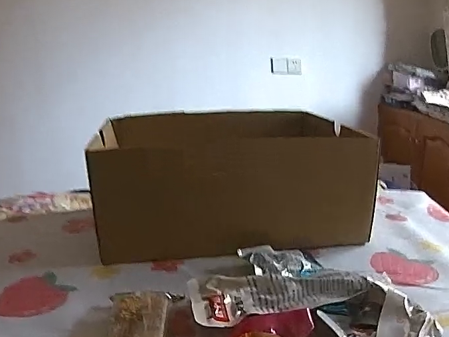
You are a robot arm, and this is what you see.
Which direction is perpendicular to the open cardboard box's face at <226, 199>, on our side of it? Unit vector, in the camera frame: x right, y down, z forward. [0.19, 0.28, -0.94]
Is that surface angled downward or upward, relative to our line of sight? downward
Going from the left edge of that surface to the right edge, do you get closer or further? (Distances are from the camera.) further
